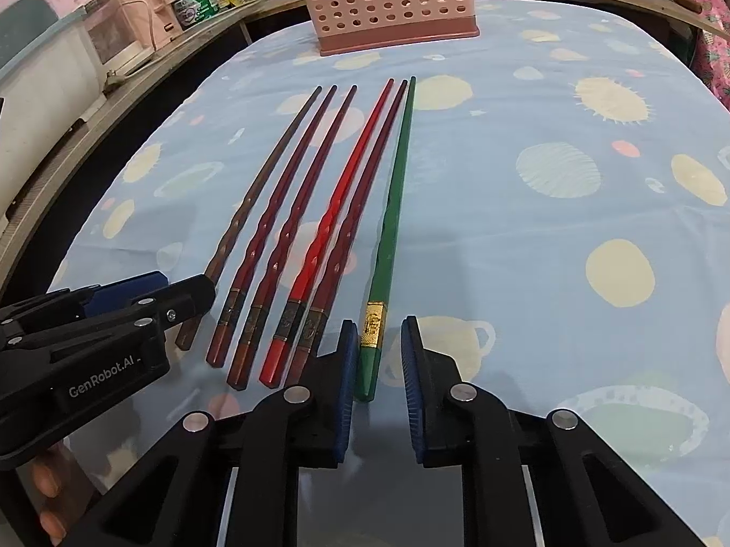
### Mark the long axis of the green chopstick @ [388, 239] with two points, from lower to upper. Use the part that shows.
[361, 401] and [413, 76]

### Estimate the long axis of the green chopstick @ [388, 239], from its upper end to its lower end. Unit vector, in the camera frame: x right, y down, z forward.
(-0.16, 0.85, -0.50)

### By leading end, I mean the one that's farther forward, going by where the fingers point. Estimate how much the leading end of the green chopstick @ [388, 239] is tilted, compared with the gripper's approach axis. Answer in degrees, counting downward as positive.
-40

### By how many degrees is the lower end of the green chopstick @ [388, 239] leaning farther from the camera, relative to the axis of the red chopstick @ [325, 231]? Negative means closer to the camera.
-2

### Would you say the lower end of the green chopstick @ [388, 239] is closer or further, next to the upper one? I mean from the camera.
Closer.

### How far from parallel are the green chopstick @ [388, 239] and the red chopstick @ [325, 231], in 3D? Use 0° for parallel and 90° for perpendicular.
6°.

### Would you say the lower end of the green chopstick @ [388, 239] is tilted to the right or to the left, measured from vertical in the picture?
Left.

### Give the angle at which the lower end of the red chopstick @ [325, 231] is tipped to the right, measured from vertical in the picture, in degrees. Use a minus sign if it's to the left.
-22

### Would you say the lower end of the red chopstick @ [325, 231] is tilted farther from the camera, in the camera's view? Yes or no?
No.

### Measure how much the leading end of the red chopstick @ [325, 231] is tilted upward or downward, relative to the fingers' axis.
42° up.

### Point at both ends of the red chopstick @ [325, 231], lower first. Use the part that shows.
[267, 386] and [392, 78]

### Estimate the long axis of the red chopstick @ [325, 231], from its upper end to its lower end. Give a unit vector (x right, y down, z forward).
(-0.25, 0.85, -0.46)

